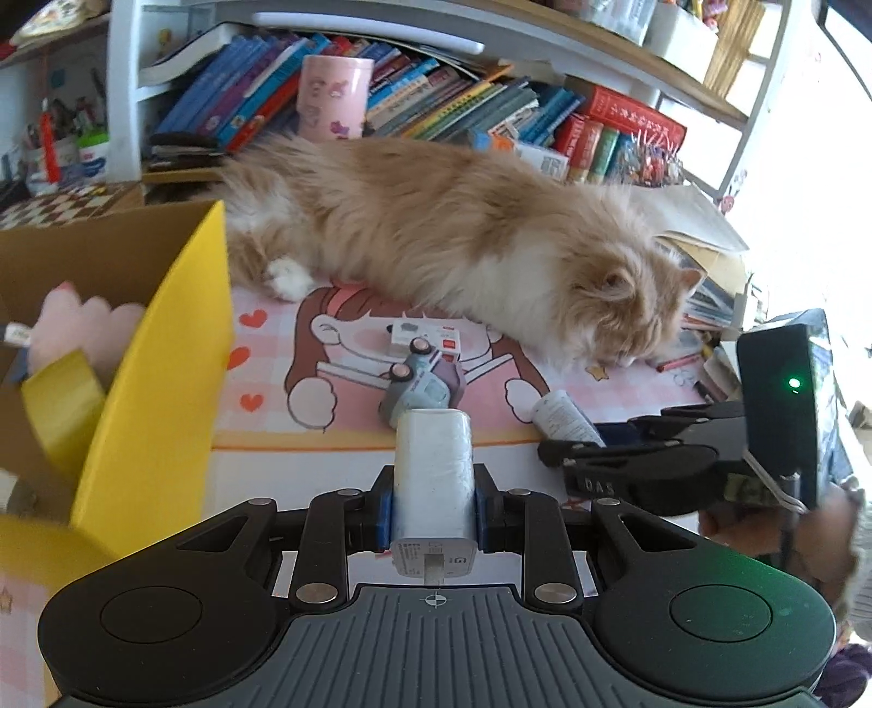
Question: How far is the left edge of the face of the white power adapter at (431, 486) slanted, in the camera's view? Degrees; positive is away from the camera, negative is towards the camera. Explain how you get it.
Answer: Normal (right, down, forward): [-0.01, -0.75, -0.66]
Result: 1

